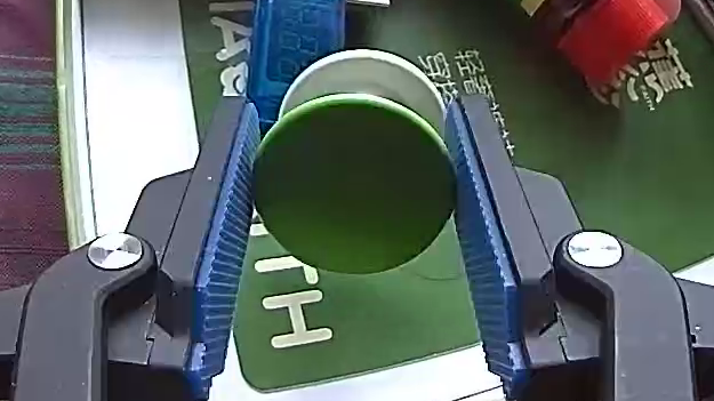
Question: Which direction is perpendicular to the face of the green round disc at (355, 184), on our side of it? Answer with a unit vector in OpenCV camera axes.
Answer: x=-0.11, y=0.54, z=-0.83

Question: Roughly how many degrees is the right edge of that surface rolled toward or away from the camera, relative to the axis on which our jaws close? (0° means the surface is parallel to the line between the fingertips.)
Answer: 8° toward the camera

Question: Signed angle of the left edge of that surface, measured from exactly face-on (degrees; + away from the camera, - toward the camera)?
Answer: 7

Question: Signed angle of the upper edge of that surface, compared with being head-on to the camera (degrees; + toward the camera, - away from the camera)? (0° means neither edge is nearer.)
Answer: 32

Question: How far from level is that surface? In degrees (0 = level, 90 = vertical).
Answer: 56°

